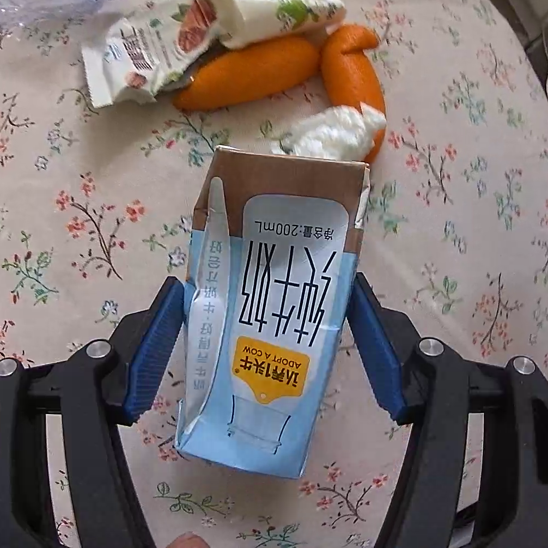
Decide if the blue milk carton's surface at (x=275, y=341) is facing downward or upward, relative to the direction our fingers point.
upward
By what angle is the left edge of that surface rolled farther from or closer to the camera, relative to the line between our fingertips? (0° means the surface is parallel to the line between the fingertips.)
18 deg farther from the camera
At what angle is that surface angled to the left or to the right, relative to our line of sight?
16 deg to the left
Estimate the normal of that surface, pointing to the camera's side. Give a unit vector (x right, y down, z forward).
[-0.27, 0.04, -0.96]
